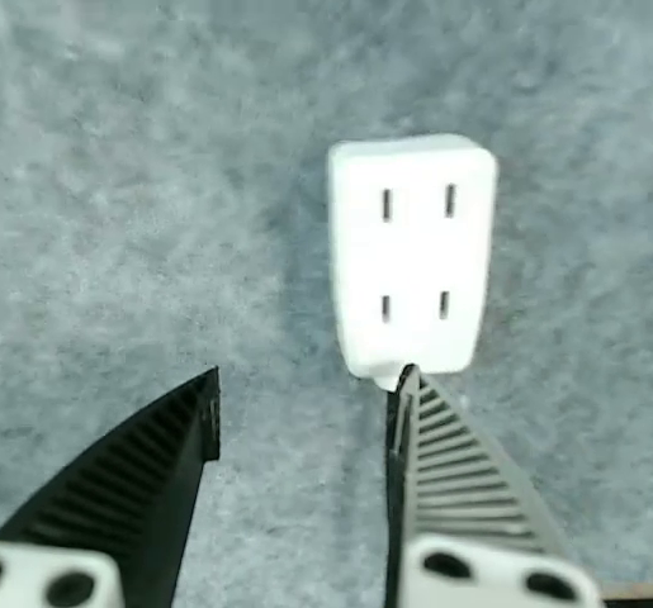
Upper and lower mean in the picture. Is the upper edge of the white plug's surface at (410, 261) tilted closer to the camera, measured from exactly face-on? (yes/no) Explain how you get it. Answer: Normal (right, down, forward): x=0.09, y=0.45, z=-0.89
Result: yes
